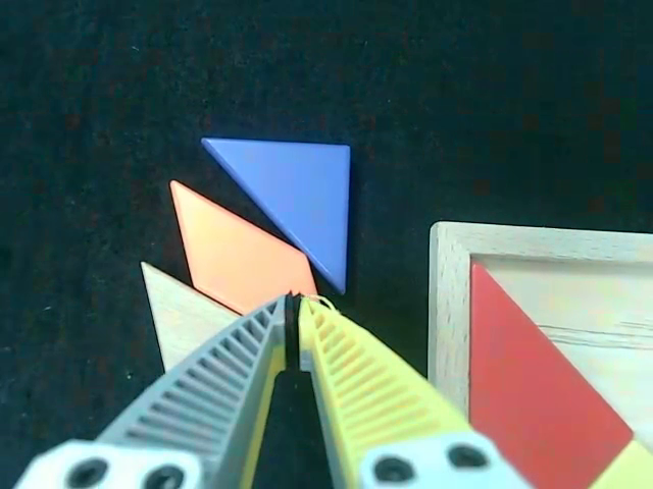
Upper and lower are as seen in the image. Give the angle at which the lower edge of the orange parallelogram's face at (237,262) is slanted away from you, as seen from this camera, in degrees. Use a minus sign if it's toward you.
-5
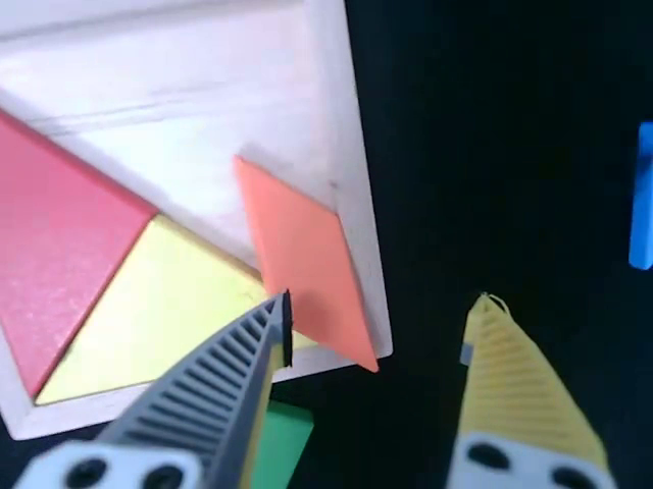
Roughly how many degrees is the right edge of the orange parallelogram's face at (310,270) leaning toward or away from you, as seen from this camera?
Away from me by 2 degrees.
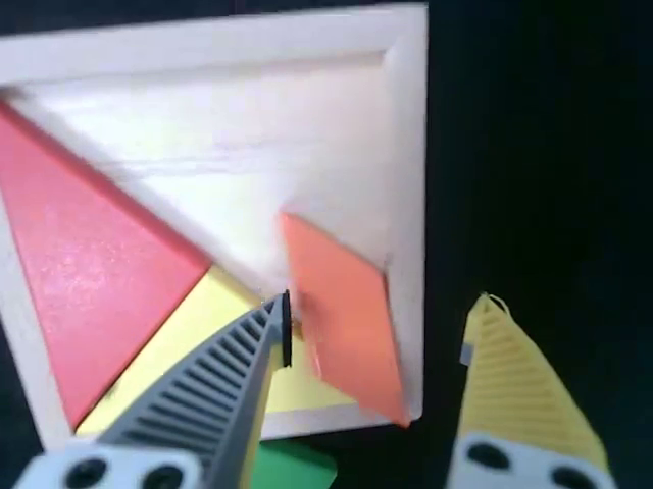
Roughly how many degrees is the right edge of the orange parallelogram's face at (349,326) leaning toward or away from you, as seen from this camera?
Away from me by 7 degrees.
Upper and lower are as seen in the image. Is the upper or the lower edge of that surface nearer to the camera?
The upper edge.
